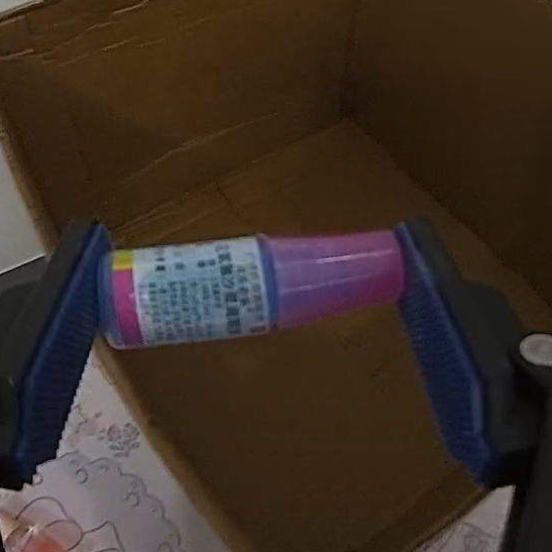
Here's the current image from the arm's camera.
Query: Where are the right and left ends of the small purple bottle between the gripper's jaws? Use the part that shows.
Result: (403, 264) and (98, 306)
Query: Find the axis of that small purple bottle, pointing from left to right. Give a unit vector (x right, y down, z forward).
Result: x=0.98, y=-0.14, z=0.15
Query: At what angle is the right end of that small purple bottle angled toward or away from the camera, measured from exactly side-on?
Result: 6 degrees away
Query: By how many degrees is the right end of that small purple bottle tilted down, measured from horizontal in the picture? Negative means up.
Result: -8
